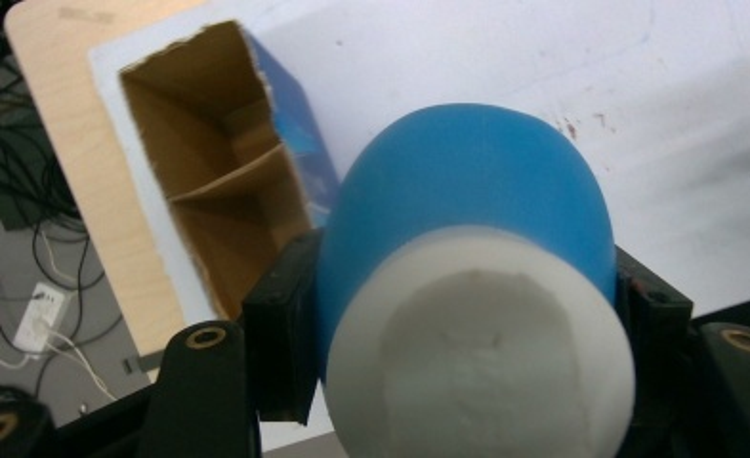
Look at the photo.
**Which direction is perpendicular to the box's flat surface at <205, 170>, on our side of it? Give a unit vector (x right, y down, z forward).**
[0.92, -0.37, -0.13]

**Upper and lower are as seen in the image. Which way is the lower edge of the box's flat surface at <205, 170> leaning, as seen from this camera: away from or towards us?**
Towards.

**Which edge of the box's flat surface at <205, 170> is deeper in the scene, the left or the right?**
Right.

